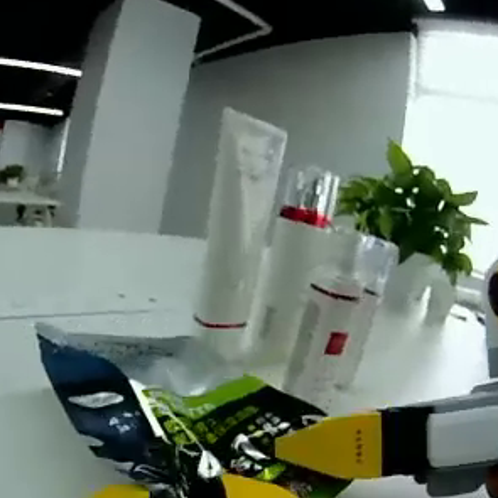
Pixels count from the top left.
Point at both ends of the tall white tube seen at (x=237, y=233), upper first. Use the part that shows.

(x=255, y=112) and (x=216, y=354)

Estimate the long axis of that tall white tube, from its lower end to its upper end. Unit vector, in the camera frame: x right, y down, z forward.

[0.18, -0.98, -0.08]

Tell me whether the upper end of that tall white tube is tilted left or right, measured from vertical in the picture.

Right

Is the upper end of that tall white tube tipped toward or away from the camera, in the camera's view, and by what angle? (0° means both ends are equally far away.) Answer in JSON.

{"direction": "toward", "degrees": 3}

